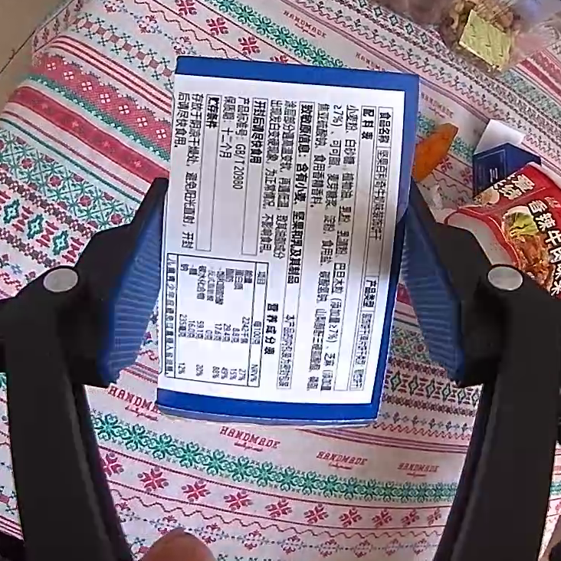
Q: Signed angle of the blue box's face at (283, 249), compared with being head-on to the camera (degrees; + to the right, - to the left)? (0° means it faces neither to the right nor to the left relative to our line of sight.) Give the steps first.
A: Normal (right, down, forward): x=0.07, y=0.26, z=-0.96
Result: 4
